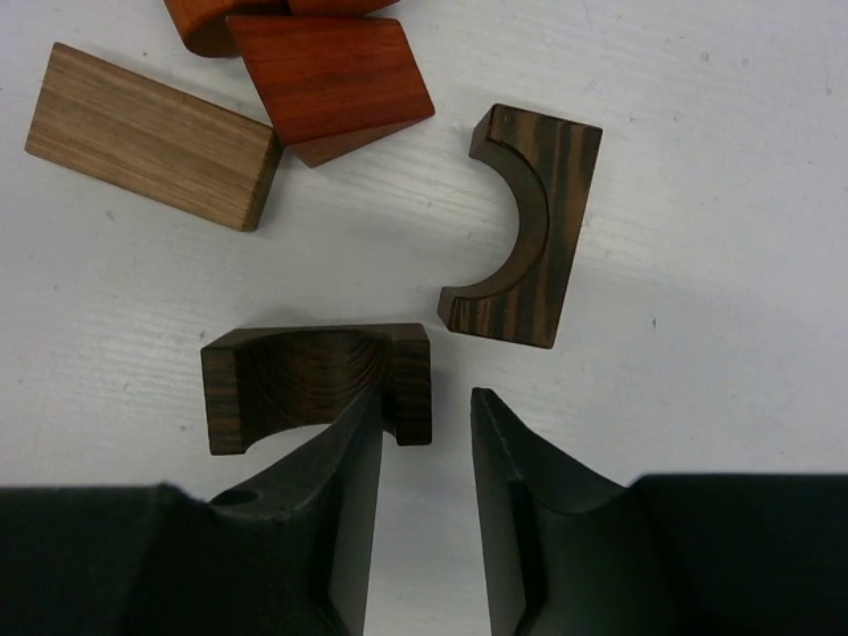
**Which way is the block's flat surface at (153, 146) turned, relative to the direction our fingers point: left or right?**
Right.

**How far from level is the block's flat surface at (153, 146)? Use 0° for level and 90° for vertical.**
4°.

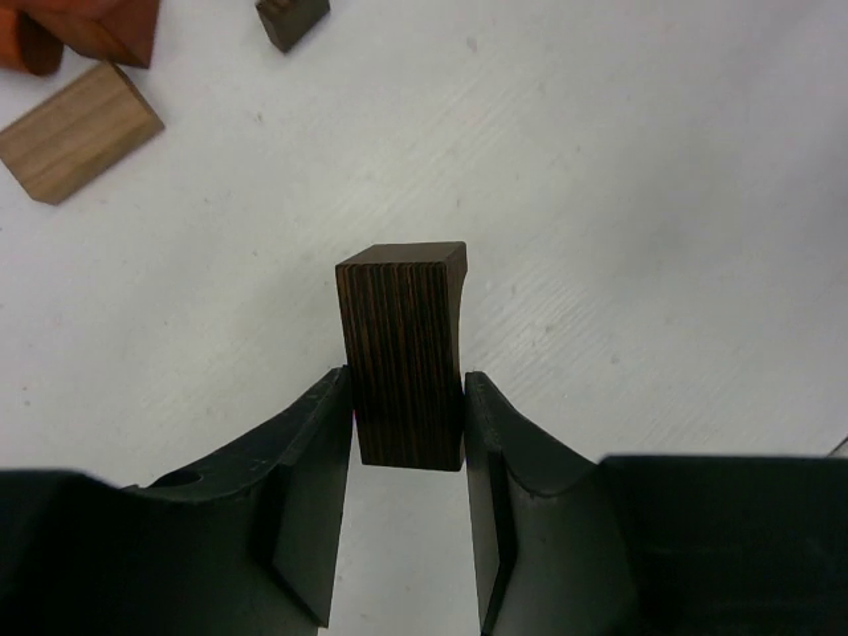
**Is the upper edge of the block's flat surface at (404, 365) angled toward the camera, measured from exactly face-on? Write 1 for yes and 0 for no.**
1

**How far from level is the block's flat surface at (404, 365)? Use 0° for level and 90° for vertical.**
24°.

